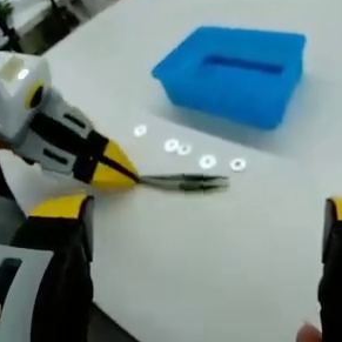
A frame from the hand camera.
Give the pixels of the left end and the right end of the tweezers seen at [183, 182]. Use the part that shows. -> [139, 180] and [228, 182]
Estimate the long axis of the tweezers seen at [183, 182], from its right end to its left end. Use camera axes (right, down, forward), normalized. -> [-0.92, -0.01, 0.38]
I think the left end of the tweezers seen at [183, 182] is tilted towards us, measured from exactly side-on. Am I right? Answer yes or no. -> No.
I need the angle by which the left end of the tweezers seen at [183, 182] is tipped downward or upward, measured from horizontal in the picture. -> Upward by 1°.
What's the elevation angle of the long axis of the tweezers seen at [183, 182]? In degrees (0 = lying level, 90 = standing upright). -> 2°.
